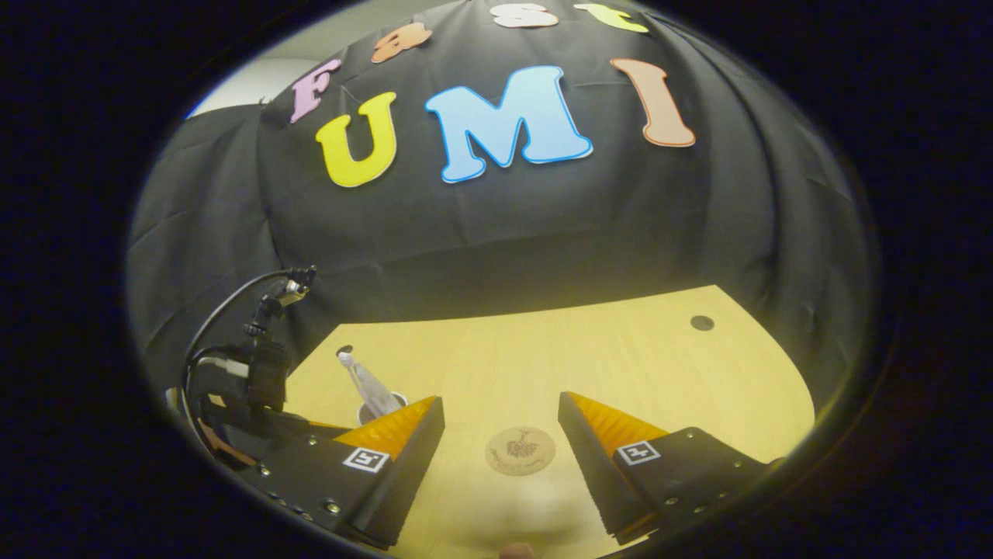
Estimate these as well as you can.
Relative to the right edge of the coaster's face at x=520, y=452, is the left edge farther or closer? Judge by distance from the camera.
Farther

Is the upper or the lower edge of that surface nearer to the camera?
Lower

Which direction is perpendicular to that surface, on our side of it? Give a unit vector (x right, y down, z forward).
x=-0.21, y=-0.89, z=-0.40

